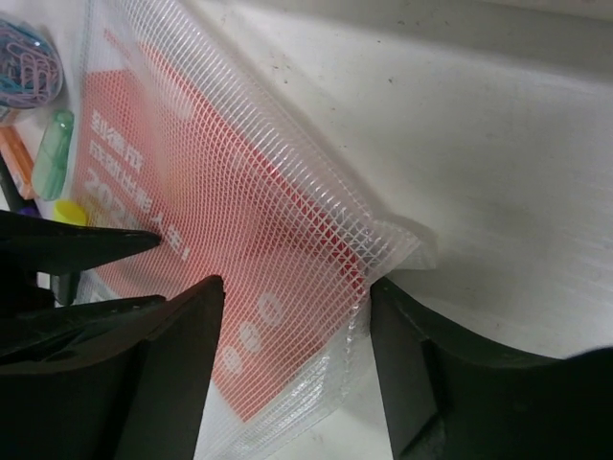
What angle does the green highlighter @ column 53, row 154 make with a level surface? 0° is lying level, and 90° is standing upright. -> 2 degrees
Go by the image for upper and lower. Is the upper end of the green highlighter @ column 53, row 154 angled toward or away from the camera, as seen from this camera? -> toward
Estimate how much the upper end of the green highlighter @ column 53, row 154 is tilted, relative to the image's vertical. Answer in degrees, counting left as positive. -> -13
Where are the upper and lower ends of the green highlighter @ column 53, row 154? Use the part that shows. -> column 64, row 109 and column 43, row 200
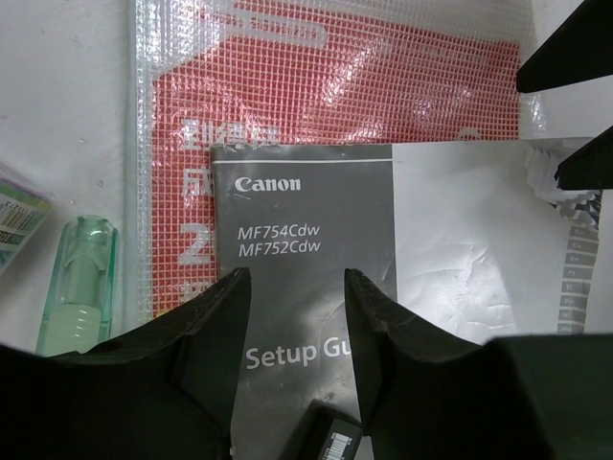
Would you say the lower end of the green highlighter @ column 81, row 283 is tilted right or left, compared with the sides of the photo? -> left
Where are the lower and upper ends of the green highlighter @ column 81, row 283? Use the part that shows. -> column 70, row 356 and column 92, row 215
